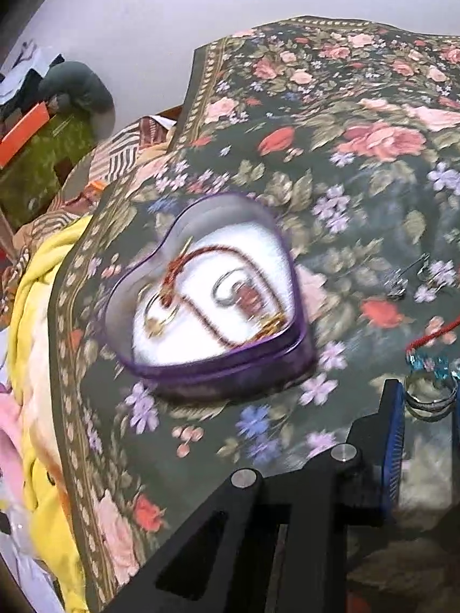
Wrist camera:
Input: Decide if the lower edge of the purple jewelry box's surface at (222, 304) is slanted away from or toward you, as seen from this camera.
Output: toward me
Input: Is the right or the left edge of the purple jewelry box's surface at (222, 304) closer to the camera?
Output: the right edge
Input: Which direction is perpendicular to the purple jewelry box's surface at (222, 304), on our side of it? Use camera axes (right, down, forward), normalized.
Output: (-0.35, -0.54, -0.76)
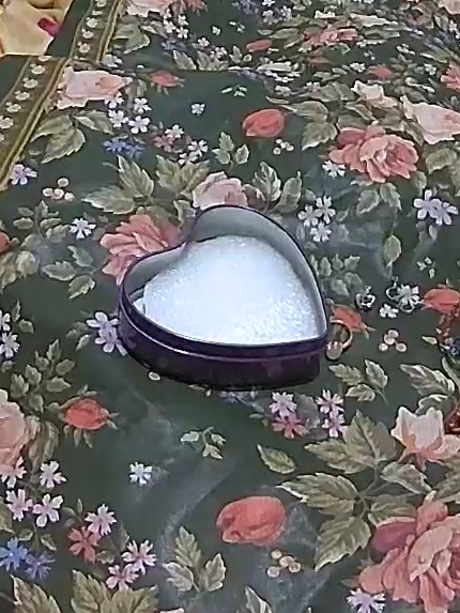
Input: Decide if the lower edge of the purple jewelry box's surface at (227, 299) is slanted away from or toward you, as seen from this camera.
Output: toward me
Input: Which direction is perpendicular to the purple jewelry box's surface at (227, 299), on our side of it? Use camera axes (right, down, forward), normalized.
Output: (0.03, -0.64, -0.76)
